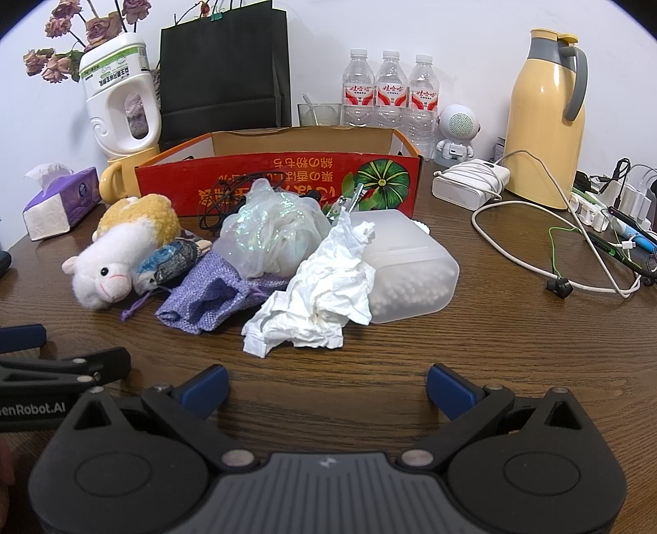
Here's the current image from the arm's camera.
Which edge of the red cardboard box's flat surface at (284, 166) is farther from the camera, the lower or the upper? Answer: lower
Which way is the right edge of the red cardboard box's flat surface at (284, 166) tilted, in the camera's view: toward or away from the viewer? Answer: toward
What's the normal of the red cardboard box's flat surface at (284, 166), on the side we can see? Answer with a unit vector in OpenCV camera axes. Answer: (-0.09, 0.58, -0.81)
